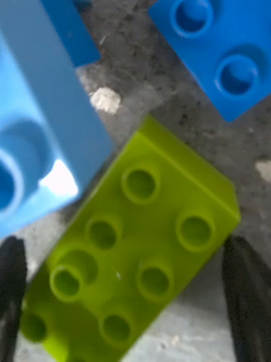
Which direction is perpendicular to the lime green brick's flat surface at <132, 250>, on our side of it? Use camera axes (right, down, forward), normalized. [-0.14, 0.37, -0.92]
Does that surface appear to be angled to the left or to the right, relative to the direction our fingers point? Left.
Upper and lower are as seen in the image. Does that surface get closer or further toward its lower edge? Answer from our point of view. Further.
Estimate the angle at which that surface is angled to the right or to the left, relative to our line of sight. Left by 10 degrees.
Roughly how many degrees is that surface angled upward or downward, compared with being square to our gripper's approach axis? Up by 23 degrees.
